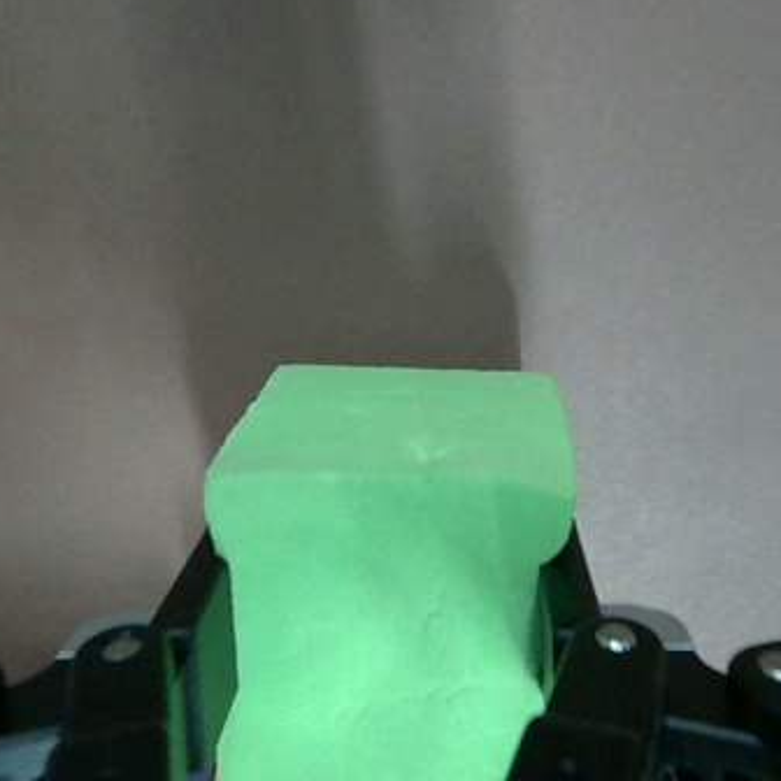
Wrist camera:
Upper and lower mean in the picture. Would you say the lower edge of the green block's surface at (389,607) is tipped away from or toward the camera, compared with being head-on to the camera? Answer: Away from the camera.
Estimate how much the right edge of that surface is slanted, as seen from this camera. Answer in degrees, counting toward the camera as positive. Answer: 5
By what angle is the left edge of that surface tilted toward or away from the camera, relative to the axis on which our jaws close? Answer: Away from the camera by 1 degree.
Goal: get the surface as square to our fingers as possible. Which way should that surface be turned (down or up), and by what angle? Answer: Turn it up by 3 degrees.
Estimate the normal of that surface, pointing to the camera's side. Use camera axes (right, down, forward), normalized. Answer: [-0.07, 0.34, -0.94]
